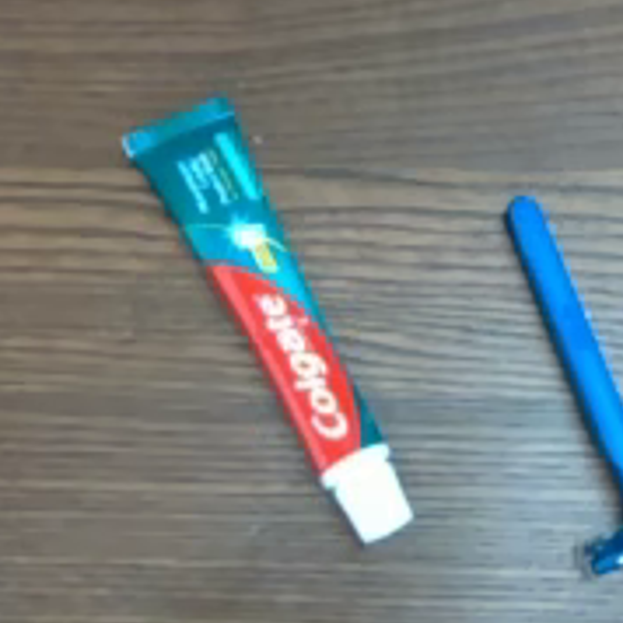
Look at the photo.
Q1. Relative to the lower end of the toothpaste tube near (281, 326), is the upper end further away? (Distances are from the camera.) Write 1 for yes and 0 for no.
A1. 1

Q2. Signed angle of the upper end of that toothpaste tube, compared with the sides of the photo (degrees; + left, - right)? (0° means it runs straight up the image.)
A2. 28

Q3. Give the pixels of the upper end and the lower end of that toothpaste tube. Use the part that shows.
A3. (170, 113) and (390, 533)

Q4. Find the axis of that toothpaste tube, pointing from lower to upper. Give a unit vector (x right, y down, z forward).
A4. (-0.44, -0.84, 0.33)

